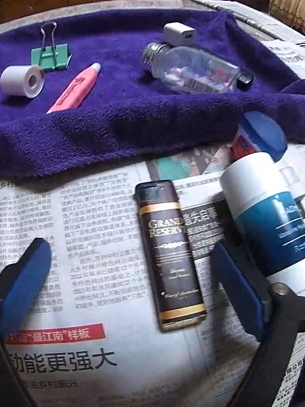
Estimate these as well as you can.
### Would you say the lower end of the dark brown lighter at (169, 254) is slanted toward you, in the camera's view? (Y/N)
Y

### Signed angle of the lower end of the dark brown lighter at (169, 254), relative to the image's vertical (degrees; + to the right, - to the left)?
11

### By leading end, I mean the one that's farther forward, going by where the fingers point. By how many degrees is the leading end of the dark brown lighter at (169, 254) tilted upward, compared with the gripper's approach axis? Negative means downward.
42

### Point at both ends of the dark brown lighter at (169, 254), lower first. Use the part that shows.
(182, 327) and (153, 180)

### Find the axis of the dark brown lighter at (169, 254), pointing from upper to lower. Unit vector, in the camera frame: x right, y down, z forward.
x=0.18, y=0.89, z=-0.43

